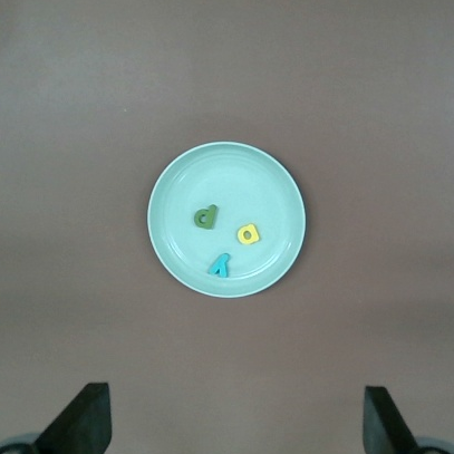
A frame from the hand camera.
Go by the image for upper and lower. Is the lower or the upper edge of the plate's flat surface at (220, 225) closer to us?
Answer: upper
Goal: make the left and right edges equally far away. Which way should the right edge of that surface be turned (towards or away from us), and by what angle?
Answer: turn it away from us by 8°
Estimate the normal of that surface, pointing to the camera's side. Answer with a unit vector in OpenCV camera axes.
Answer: x=-0.12, y=0.20, z=-0.97
